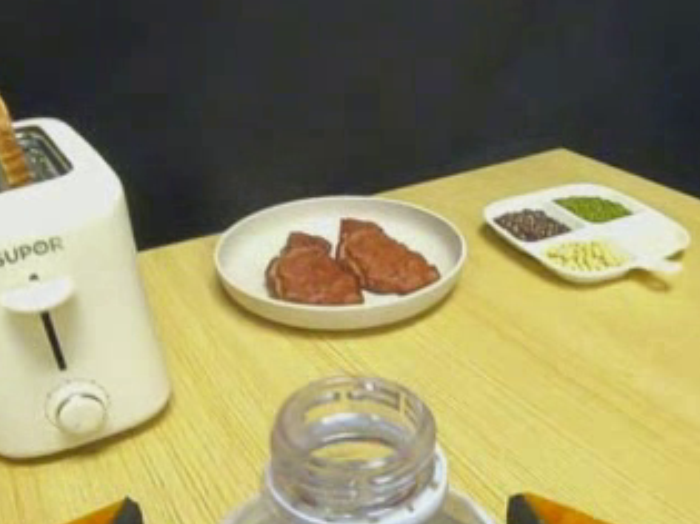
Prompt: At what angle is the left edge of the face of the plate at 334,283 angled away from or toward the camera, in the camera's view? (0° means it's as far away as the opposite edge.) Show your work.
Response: Normal (right, down, forward): (0.01, -0.87, -0.50)
Result: 0 degrees

